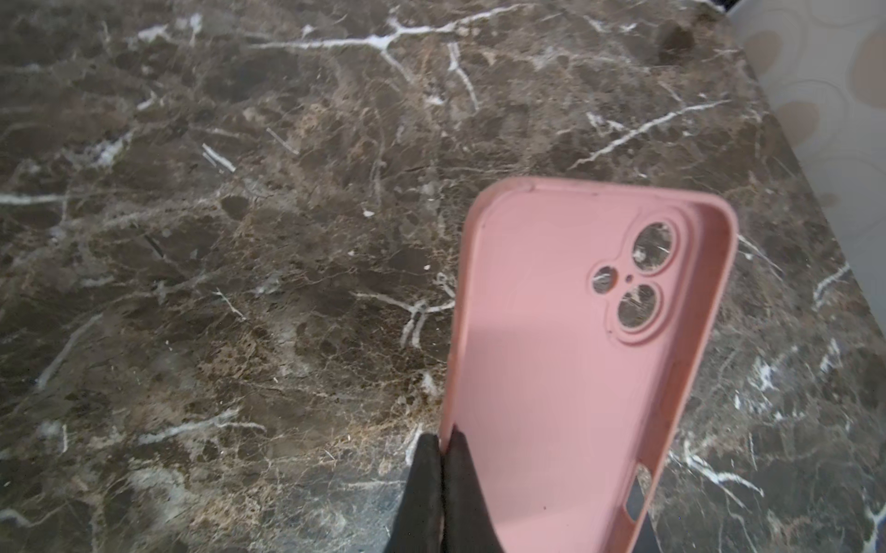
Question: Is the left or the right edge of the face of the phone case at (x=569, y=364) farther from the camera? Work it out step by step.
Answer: Normal (right, down, forward): (0.18, 0.27, -0.95)
Result: Right.

